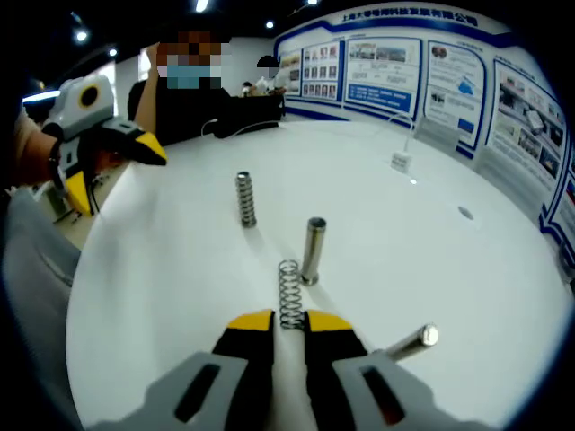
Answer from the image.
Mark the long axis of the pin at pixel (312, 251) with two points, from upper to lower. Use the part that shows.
(317, 216) and (307, 285)

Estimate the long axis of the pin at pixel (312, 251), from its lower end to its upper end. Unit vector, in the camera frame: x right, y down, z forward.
[0.01, -0.80, -0.60]

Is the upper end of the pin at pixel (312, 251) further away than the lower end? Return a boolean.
false

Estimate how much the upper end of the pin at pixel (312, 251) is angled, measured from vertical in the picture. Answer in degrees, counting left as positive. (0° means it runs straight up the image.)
-9

